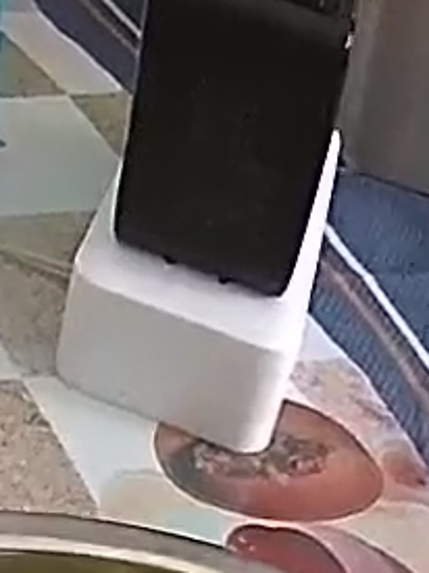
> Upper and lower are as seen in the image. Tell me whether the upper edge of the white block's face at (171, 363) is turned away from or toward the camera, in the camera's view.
toward
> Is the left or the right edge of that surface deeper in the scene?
left
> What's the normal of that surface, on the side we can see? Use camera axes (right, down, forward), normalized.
[-0.19, 0.49, -0.85]
